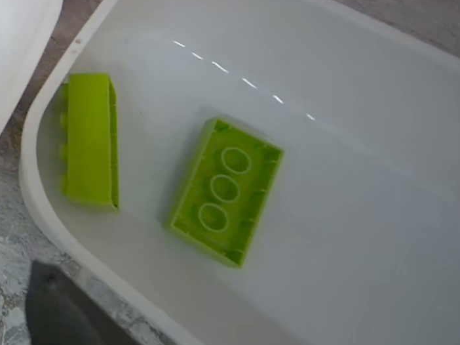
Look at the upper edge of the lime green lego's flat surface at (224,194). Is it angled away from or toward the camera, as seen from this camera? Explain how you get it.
Normal (right, down, forward): (0.47, -0.19, -0.86)
Result: away
